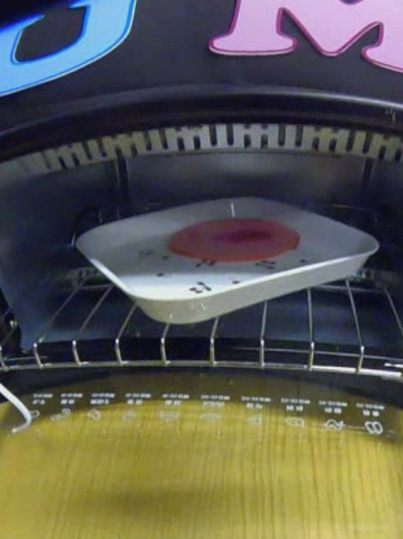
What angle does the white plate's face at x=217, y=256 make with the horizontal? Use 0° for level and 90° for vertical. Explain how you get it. Normal (right, down, forward): x=-0.03, y=-0.87, z=-0.49
Up: x=-0.06, y=-0.90, z=-0.42
Result: 5°
